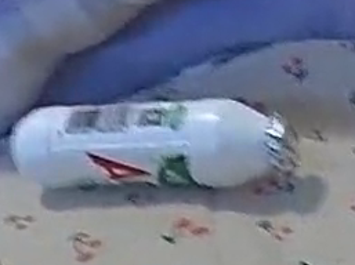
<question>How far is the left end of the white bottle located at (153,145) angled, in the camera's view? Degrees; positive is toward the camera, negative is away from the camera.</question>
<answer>-23</answer>
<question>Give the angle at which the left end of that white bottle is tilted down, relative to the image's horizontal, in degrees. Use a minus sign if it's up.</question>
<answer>1</answer>
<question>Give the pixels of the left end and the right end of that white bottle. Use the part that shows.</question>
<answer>(12,153) and (294,146)</answer>
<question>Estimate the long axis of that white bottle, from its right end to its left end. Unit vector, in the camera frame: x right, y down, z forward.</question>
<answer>[-0.94, 0.04, 0.35]</answer>
